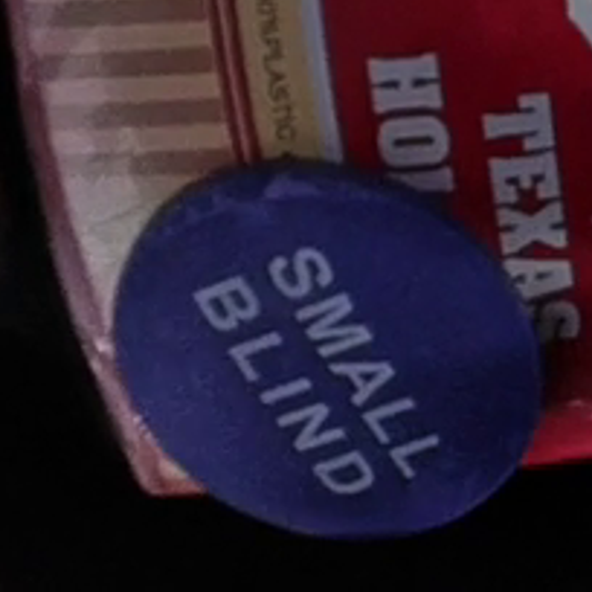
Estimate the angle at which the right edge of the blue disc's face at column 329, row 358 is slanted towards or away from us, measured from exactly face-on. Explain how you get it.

Normal (right, down, forward): (-0.16, 0.50, -0.85)
Result: Towards us by 8 degrees.

